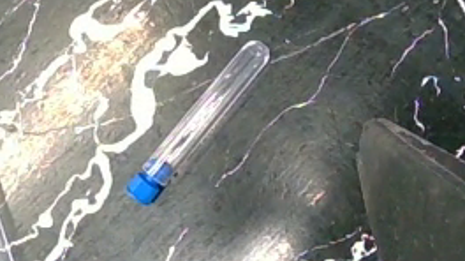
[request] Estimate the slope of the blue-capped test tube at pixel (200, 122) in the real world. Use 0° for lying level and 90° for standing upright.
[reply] 2°
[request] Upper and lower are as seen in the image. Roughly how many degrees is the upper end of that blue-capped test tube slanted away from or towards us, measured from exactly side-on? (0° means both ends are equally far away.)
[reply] 2° towards
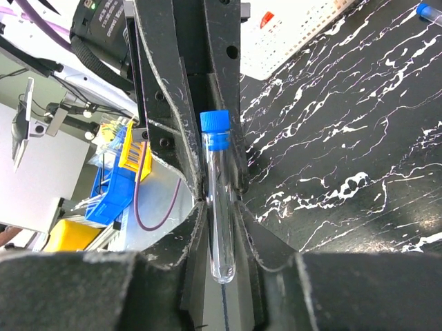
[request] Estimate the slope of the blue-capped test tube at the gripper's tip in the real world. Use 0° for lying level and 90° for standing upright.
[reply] 34°
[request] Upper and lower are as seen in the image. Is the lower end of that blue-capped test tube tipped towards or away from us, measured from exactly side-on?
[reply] away
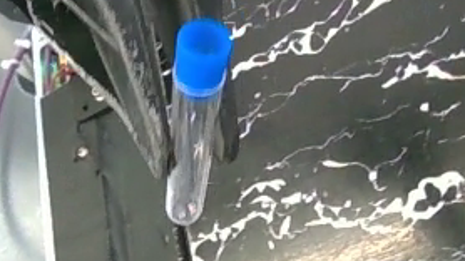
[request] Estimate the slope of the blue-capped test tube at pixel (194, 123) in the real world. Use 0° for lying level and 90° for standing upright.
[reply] 51°
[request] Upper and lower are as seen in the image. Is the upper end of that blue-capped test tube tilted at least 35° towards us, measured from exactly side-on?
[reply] yes
